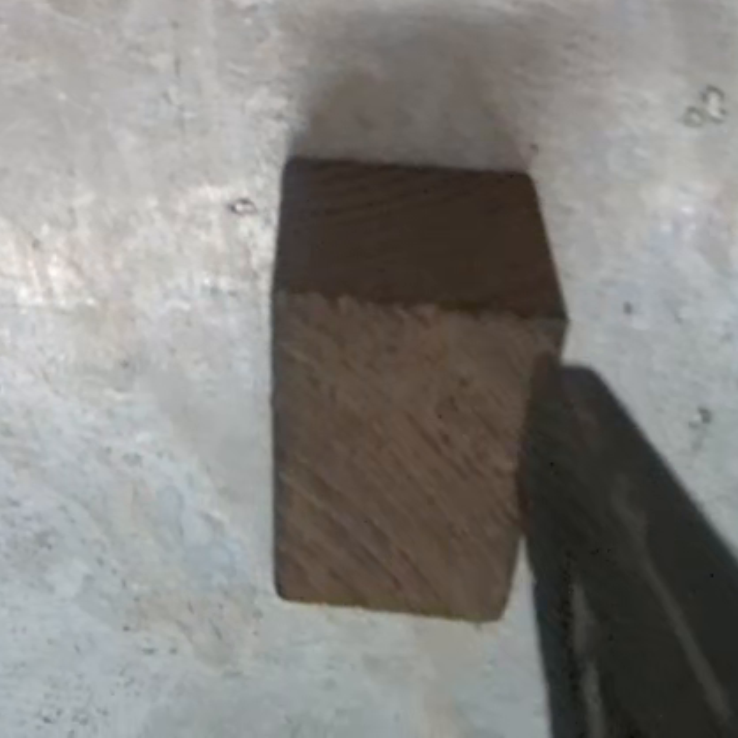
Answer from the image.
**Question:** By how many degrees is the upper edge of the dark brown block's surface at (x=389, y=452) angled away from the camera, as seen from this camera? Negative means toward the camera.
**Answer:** -49

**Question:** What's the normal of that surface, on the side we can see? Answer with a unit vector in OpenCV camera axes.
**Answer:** (-0.06, 0.71, -0.70)

